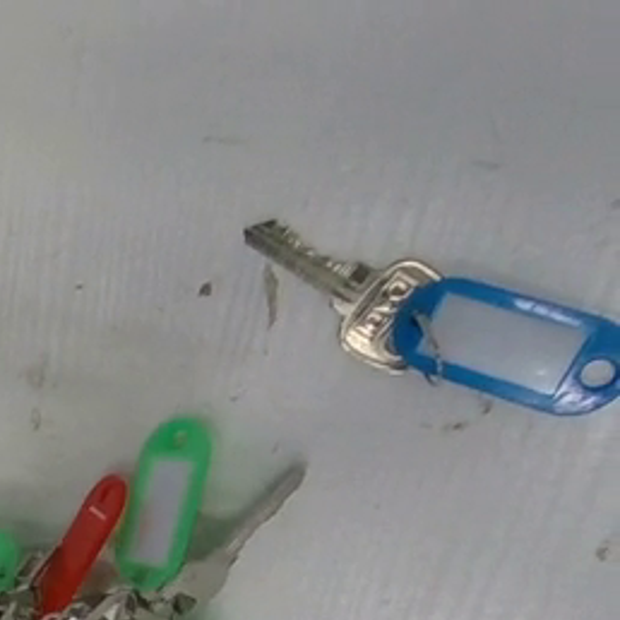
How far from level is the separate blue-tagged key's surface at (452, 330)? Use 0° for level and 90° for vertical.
1°
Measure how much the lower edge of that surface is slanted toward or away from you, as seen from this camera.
Away by 4°
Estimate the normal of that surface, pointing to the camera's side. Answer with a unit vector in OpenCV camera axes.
x=-0.16, y=0.05, z=-0.99
